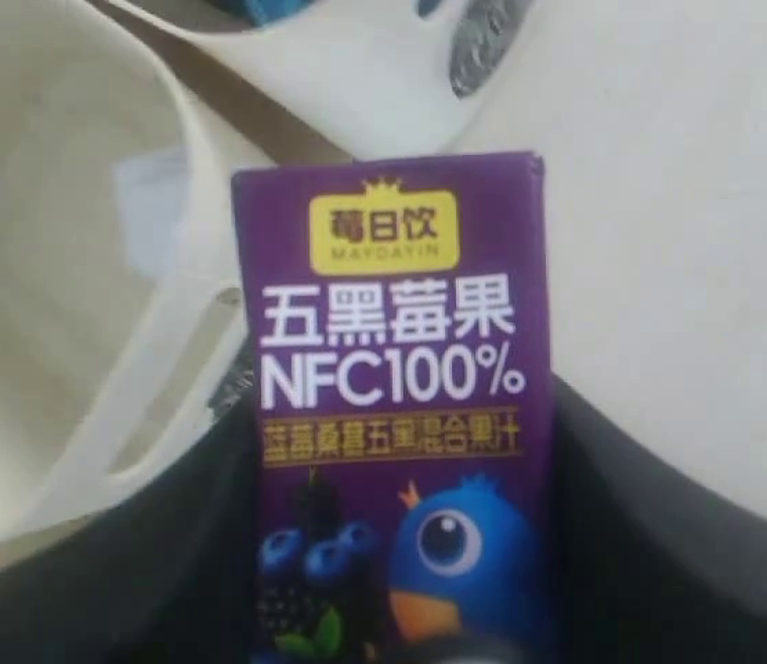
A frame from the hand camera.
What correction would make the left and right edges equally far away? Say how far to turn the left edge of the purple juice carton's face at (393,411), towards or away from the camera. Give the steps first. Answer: Normal (right, down, forward): x=-0.03, y=-0.03, z=-1.00
Result: Turn it 1° towards the camera.
